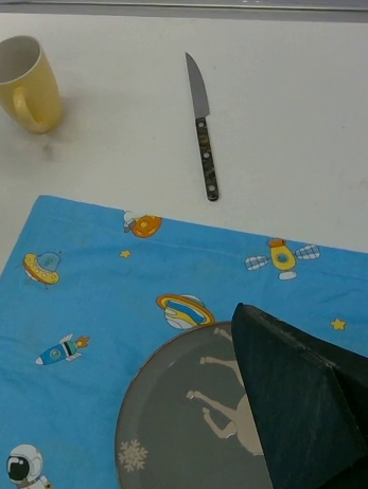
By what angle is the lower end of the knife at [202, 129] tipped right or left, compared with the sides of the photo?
right by 8°
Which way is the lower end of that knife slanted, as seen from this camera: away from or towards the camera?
towards
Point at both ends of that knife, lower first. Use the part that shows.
[212, 201] and [192, 51]
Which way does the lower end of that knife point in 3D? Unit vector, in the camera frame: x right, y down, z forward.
[0.08, 0.88, -0.48]
